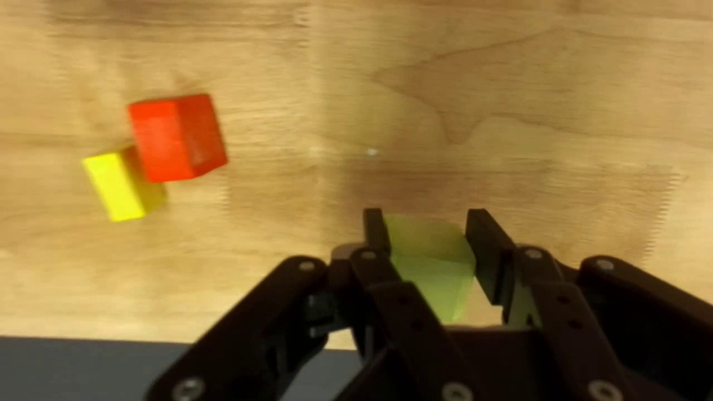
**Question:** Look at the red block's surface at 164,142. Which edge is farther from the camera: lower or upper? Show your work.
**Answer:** Normal (right, down, forward): [0.01, 0.32, -0.95]
Result: the lower edge

